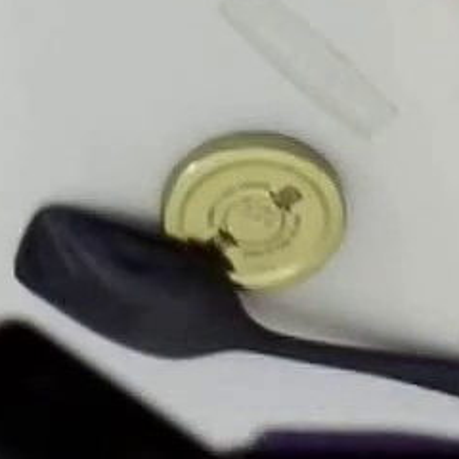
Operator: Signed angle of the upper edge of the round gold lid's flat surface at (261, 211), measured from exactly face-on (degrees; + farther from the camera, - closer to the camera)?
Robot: -38
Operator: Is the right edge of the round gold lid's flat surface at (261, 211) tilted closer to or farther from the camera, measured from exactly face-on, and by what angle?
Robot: Farther by 3 deg.
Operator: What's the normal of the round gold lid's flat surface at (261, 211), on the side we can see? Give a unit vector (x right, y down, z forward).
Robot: x=0.02, y=0.62, z=-0.78
